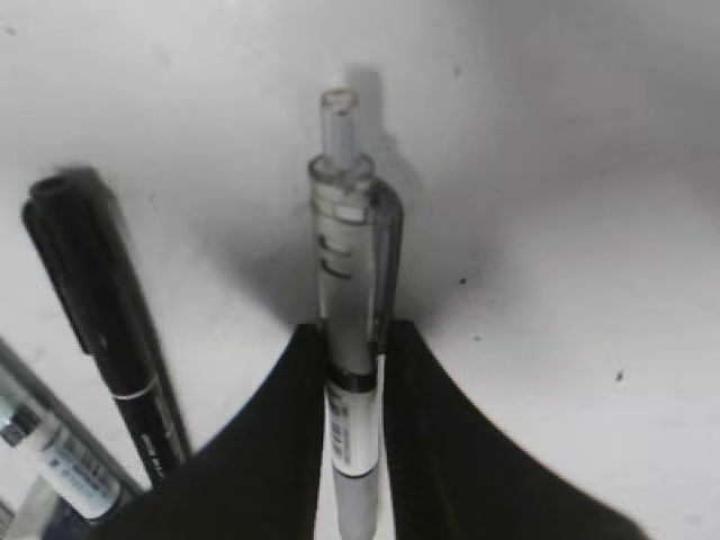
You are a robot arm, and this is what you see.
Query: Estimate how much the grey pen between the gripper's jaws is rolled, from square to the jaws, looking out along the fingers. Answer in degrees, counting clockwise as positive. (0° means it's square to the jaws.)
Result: -1
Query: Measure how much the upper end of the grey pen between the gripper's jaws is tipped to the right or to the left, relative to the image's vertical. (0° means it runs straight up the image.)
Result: Left by 1 deg.
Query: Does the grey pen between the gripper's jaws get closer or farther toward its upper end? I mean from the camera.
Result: Closer.
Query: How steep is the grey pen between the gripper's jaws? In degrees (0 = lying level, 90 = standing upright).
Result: 5 deg.
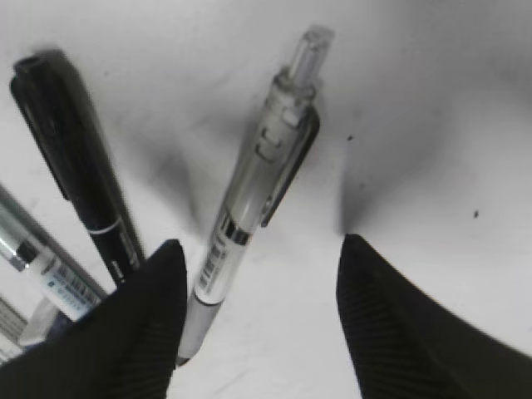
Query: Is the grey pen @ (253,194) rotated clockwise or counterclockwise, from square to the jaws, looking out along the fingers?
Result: CW.
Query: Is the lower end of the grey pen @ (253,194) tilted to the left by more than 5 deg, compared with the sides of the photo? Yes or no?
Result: Yes.
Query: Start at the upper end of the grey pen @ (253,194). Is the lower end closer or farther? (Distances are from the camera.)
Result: Farther.
